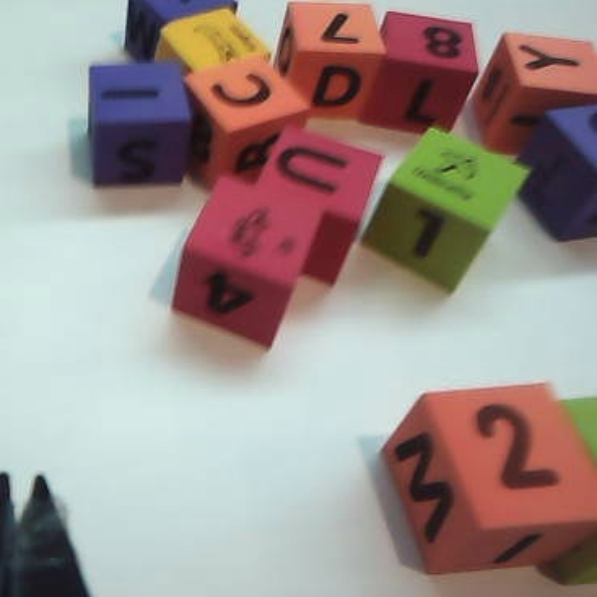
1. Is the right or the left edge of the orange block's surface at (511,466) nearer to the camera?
left
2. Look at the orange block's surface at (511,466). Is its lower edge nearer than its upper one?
yes
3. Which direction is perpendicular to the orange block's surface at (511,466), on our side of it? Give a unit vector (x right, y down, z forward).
(0.23, -0.59, -0.77)
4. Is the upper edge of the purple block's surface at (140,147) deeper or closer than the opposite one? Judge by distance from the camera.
closer
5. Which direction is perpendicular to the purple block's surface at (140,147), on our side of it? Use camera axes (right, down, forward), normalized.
(0.22, 0.81, -0.55)
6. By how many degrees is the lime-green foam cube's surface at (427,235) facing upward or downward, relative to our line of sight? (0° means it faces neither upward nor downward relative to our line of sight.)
down by 39 deg
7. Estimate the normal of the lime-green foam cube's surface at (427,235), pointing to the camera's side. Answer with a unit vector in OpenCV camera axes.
(-0.45, 0.64, -0.62)
